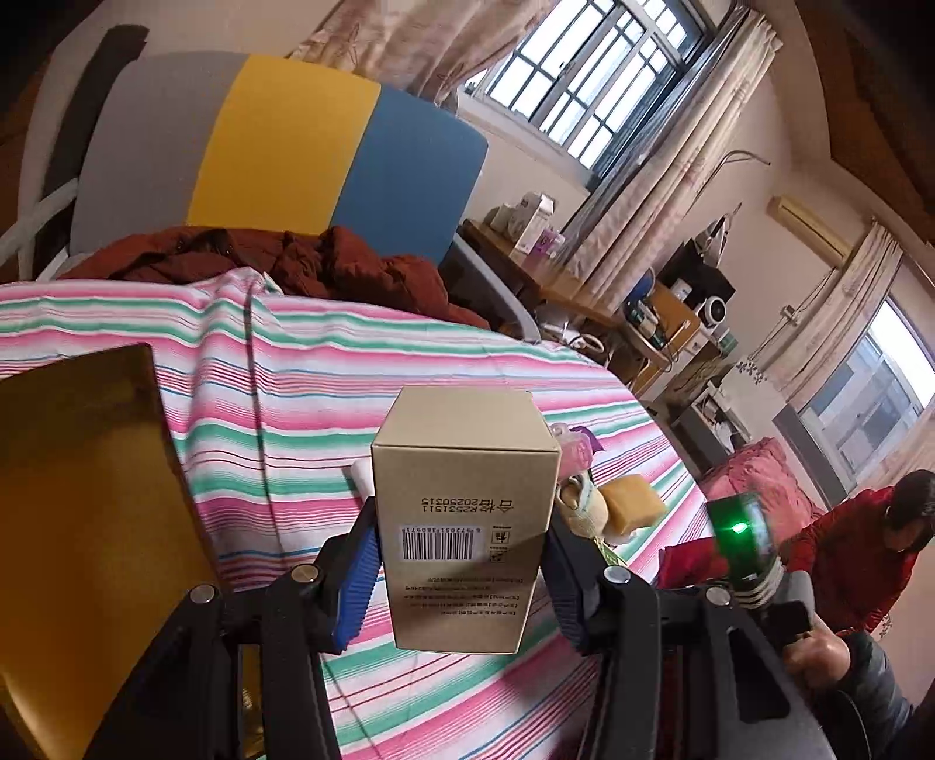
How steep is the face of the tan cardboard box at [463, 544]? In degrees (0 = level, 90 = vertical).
70°
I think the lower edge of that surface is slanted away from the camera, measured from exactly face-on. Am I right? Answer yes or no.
yes
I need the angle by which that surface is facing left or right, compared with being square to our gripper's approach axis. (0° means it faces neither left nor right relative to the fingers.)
left by 1°
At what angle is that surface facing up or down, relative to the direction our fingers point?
down by 2°
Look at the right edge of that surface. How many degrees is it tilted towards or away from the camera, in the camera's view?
0°
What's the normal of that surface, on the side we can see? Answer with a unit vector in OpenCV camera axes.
x=0.01, y=0.22, z=-0.97
